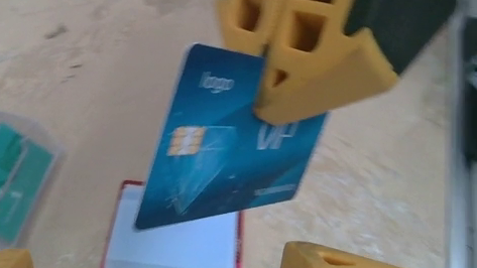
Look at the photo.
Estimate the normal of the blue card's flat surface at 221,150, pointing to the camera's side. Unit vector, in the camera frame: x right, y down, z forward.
[0.71, 0.41, -0.57]

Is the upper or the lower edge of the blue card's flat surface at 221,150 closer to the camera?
upper

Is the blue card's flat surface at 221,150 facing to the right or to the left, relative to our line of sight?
right

